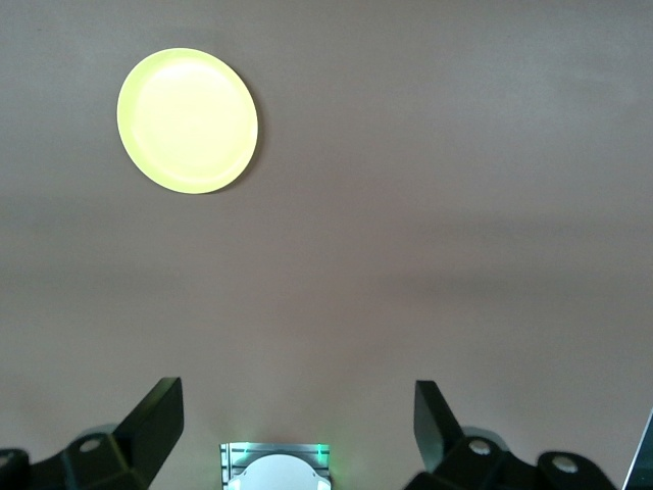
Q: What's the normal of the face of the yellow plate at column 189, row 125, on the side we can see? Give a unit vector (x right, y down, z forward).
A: x=0.02, y=0.31, z=-0.95
